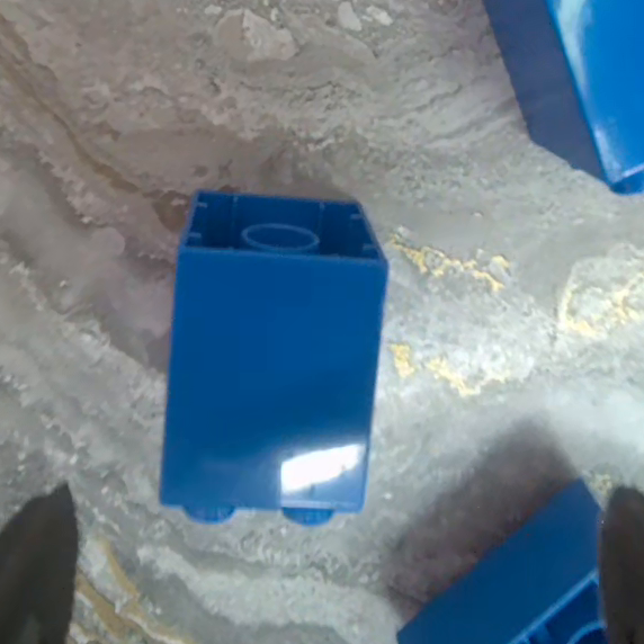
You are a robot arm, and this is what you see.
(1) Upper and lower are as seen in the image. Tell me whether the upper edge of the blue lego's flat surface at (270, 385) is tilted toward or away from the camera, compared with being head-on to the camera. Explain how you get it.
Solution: Normal (right, down, forward): x=0.09, y=0.40, z=-0.91
Result: toward the camera
